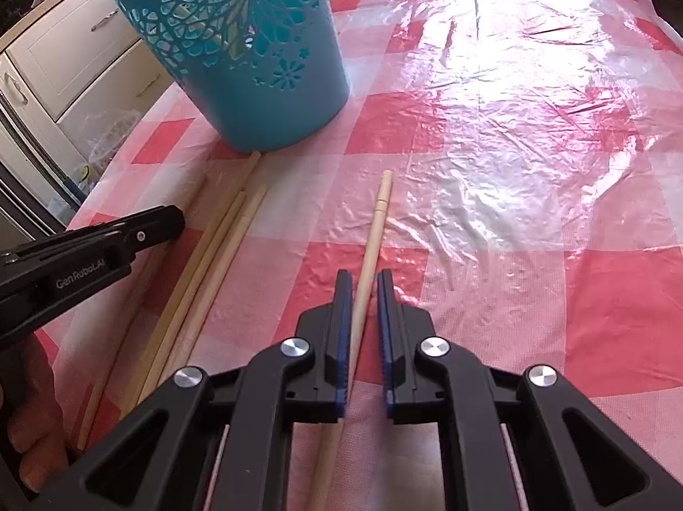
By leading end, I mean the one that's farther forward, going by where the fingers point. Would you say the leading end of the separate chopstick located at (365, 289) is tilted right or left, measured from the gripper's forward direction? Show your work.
Ends: upper (386, 169); lower (343, 407)
Axis, lower to upper (right, down, forward): x=0.20, y=-0.84, z=0.50
Fingers: x=0.06, y=-0.41, z=0.91
Result: Right.
